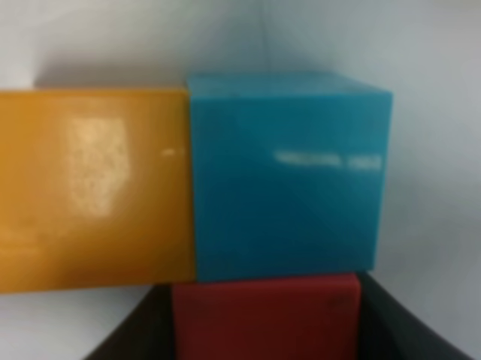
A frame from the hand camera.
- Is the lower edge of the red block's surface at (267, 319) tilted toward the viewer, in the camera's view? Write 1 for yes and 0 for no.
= 0
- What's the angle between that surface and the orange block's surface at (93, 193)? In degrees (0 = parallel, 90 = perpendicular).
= 5 deg
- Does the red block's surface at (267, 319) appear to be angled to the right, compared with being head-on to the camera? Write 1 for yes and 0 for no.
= 1
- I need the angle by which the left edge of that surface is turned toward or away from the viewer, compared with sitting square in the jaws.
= Toward the viewer by 3 deg
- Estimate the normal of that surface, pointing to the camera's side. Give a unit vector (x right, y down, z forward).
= [0.08, 0.32, -0.94]
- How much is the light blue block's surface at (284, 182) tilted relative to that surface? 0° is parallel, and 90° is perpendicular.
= 3 deg
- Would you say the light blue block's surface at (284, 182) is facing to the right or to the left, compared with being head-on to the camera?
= To the right
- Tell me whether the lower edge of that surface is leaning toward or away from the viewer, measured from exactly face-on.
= Away from the viewer
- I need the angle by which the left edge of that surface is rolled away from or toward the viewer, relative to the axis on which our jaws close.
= Toward the viewer by 6 deg
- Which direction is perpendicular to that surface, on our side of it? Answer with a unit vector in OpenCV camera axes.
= [0.12, 0.29, -0.95]
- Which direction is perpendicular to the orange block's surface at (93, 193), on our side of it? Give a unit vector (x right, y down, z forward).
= [0.11, 0.25, -0.96]
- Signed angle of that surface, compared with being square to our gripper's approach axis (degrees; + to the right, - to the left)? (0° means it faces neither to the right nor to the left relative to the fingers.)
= 5
